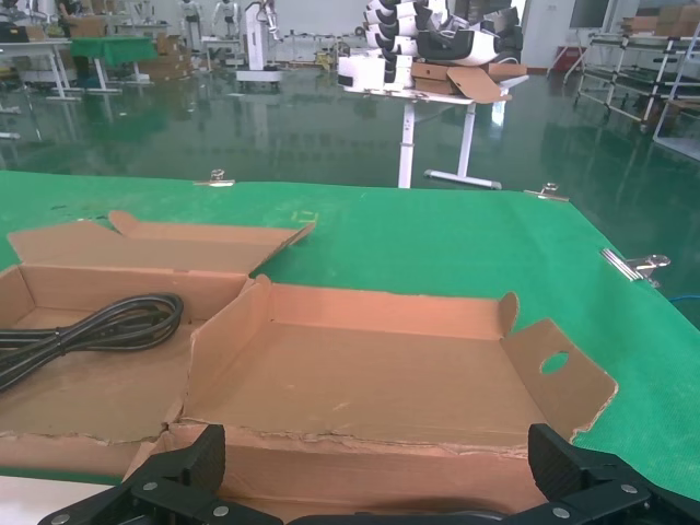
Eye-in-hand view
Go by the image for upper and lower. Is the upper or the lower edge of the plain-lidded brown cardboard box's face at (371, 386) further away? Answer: Upper.
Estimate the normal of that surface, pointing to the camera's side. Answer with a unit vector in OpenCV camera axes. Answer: x=0.05, y=-0.96, z=-0.27
